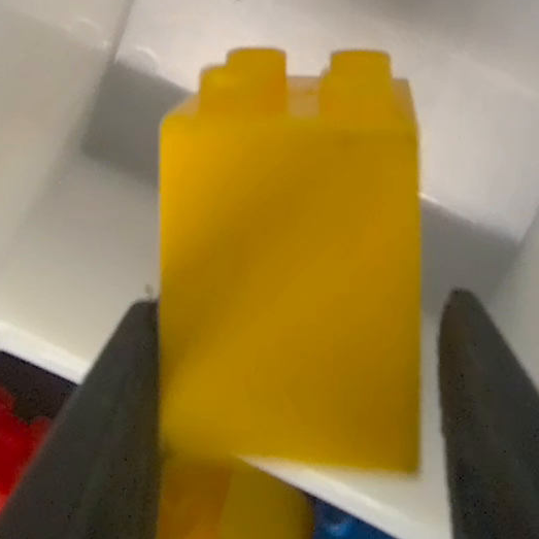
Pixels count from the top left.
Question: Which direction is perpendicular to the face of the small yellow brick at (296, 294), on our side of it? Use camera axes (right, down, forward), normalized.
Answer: (-0.08, 0.43, -0.90)

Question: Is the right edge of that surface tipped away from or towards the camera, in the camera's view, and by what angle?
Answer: towards the camera by 3 deg

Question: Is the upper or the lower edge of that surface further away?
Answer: the lower edge

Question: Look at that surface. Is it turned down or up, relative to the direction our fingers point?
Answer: up

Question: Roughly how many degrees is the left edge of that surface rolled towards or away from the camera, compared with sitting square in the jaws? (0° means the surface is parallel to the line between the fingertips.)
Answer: away from the camera by 4 deg

